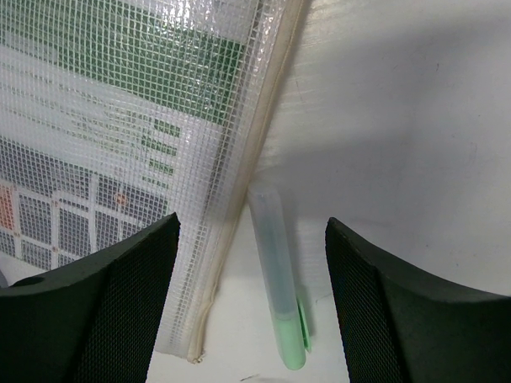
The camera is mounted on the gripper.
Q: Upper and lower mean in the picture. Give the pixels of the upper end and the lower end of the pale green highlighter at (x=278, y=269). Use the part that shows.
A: (x=261, y=180) and (x=297, y=369)
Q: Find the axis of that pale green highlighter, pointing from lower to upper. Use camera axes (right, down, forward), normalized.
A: (-0.18, -0.92, -0.34)
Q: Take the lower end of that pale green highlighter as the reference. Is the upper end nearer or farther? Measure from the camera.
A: nearer
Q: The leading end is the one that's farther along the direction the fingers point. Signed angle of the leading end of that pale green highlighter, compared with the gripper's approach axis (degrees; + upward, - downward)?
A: 59
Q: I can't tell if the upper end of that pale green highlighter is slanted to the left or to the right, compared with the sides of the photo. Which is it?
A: left
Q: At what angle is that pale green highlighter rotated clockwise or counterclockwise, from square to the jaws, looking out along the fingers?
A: 12° CCW
